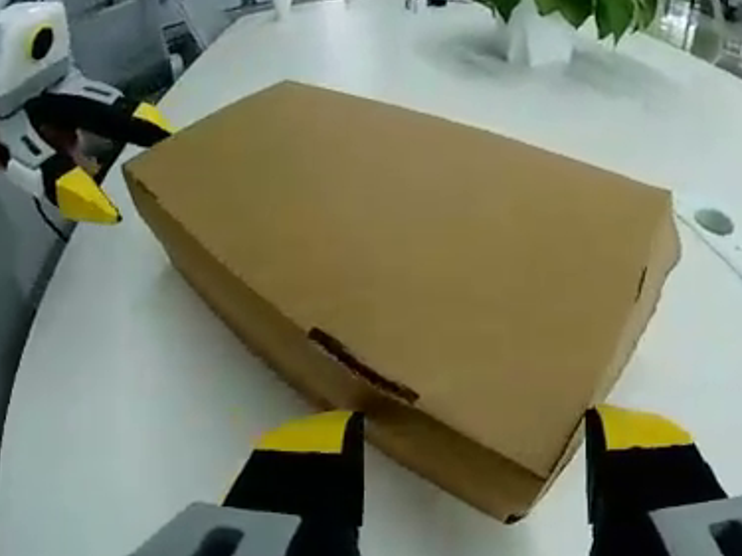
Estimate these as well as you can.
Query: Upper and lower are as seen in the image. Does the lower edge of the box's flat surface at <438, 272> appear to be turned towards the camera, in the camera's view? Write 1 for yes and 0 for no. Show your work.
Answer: Normal (right, down, forward): [-0.15, -0.68, -0.71]
Result: 1
